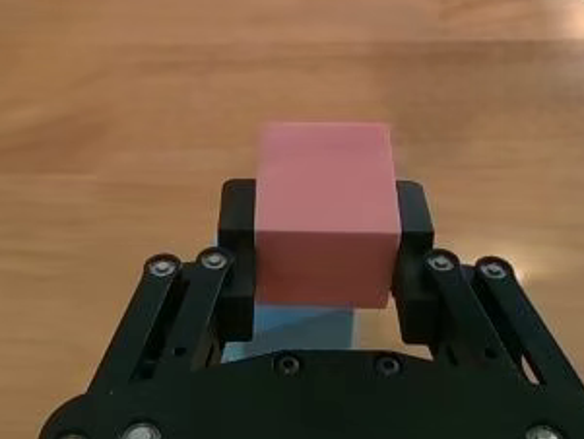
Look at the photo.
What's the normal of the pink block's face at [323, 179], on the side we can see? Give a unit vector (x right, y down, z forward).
[0.02, -0.60, -0.80]
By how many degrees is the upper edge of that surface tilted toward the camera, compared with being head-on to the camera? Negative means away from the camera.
-40
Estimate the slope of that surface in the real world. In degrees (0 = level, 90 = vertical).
2 degrees
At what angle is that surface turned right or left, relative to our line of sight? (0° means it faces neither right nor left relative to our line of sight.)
4 degrees right
